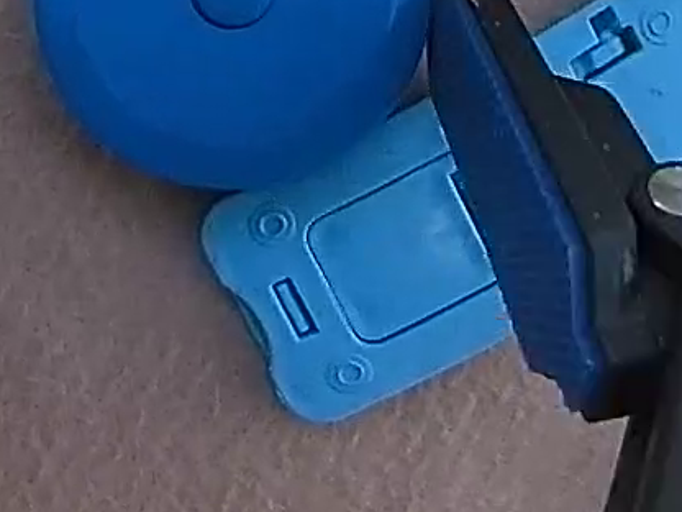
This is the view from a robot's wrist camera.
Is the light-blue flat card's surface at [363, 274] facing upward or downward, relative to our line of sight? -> down
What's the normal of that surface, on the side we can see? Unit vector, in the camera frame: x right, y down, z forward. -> [0.11, 0.23, -0.97]
